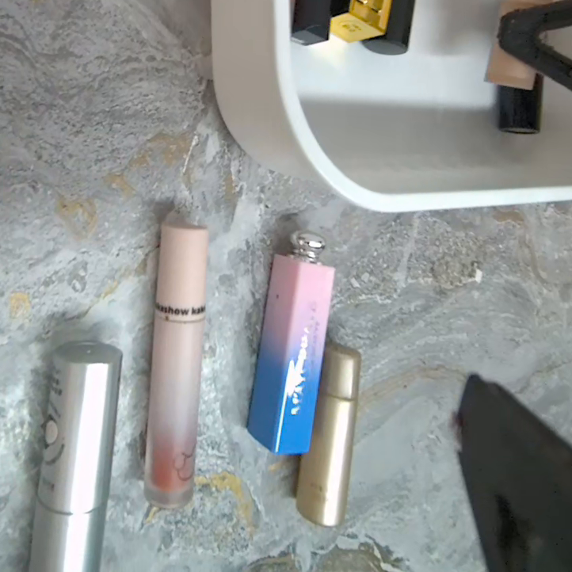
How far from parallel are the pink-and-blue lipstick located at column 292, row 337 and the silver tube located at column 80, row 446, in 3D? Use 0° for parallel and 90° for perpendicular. 2 deg.
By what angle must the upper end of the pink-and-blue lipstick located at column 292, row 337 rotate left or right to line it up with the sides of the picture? Turn it 7 deg left.
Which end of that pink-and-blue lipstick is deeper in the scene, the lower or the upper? The lower end.
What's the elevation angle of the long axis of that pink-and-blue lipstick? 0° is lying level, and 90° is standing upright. 0 deg.
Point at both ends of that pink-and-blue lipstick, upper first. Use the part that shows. column 304, row 234 and column 278, row 455
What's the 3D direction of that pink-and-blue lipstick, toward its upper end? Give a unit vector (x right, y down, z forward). (0.15, -0.98, -0.14)
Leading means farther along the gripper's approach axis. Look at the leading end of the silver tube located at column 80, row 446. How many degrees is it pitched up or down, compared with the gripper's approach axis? 56 deg up.
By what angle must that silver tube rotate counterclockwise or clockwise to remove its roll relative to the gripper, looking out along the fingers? Turn it 8 deg counterclockwise.
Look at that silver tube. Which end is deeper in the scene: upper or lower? The lower end.
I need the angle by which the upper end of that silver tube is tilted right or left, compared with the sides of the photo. 7 deg right.
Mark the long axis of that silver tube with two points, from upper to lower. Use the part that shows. column 93, row 340 and column 64, row 571
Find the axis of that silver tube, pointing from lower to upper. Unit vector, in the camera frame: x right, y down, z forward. (0.12, -0.98, -0.17)
